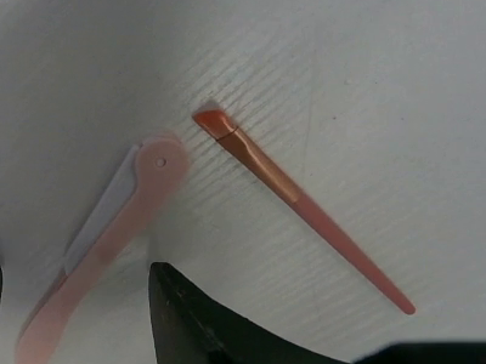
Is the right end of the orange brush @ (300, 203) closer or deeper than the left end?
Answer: Deeper
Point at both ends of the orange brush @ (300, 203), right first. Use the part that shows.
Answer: (414, 313) and (201, 107)
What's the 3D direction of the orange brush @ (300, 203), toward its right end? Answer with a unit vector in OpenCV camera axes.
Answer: x=0.63, y=0.60, z=0.50
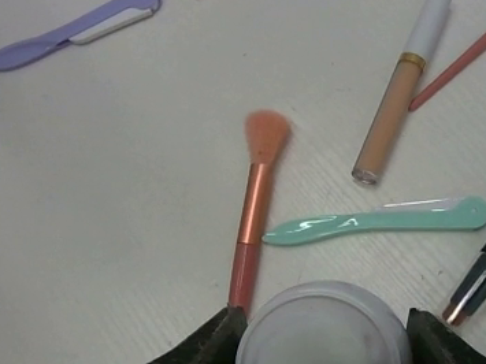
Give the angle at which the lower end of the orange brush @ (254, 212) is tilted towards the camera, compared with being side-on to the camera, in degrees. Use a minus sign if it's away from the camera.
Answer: 13
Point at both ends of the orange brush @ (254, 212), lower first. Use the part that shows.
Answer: (237, 312) and (272, 111)
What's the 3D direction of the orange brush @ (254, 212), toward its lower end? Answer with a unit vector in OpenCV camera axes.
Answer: x=-0.18, y=0.95, z=-0.27
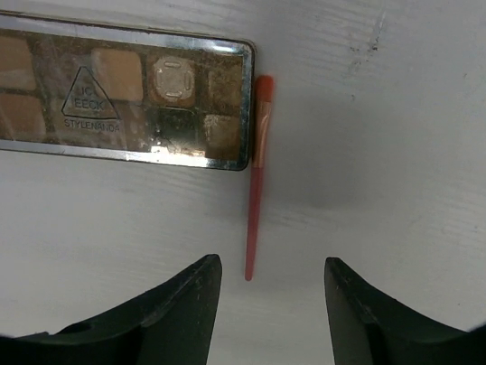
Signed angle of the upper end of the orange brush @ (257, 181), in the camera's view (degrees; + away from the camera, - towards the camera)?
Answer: -27
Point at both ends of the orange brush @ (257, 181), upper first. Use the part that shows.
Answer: (266, 75) and (248, 280)
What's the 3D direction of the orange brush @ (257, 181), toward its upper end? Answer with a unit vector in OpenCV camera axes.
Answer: x=0.07, y=-0.90, z=-0.42
